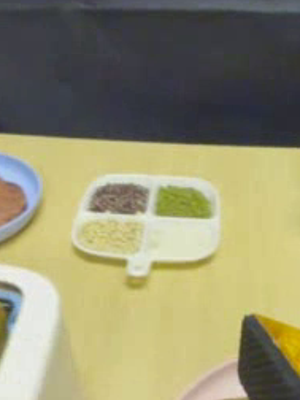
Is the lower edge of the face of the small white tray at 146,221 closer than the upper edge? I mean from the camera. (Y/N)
Y
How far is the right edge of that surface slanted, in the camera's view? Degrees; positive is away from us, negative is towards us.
2
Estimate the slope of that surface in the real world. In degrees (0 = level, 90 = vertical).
2 degrees
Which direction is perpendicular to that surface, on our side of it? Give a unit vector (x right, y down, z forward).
[0.03, -0.78, -0.63]
